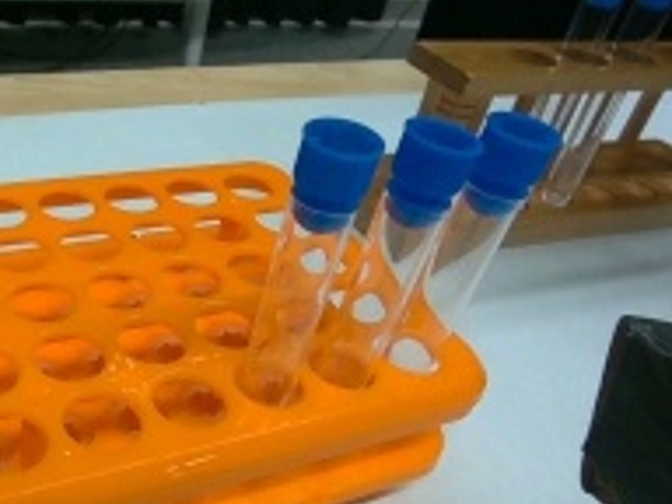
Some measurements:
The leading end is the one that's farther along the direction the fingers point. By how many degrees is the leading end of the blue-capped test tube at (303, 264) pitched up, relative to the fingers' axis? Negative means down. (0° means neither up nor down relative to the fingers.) -64
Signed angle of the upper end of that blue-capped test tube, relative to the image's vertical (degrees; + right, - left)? 17
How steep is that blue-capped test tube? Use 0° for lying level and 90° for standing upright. 85°
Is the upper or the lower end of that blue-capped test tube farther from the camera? lower
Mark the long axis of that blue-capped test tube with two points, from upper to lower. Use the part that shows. (347, 120) and (260, 403)
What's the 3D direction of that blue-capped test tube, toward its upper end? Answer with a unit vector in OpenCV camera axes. x=0.25, y=-0.77, z=-0.59
